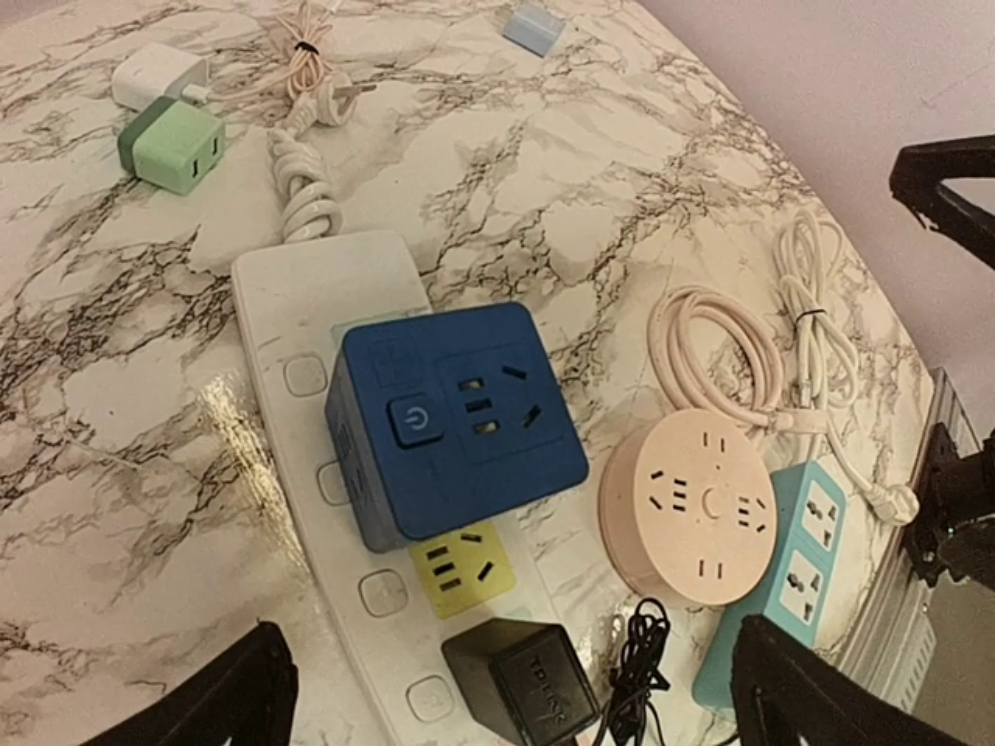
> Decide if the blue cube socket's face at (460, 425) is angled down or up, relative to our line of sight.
up
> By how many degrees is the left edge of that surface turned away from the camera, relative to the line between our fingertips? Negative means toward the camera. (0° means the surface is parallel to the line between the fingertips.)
-24
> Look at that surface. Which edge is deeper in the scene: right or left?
right
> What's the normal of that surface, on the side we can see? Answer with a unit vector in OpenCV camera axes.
[0.37, -0.36, -0.86]
